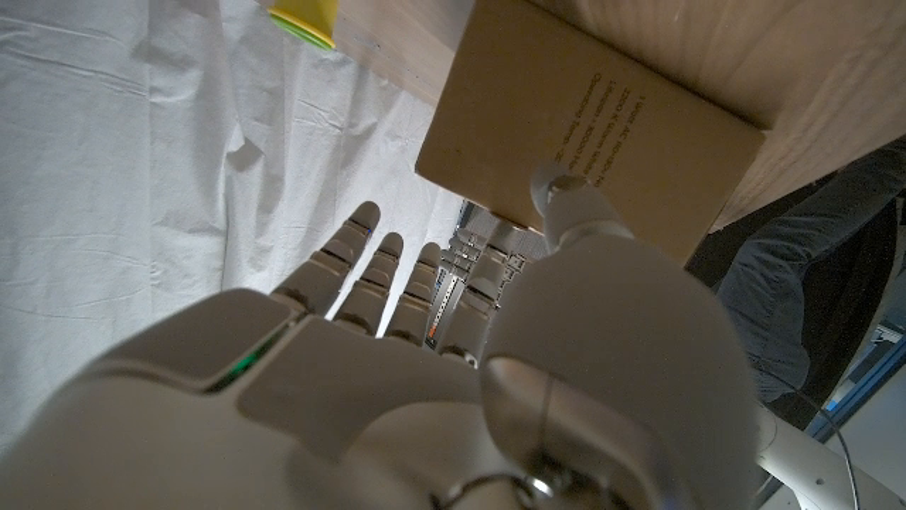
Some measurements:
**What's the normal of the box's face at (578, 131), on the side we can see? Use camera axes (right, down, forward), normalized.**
[-0.06, 0.23, -0.97]

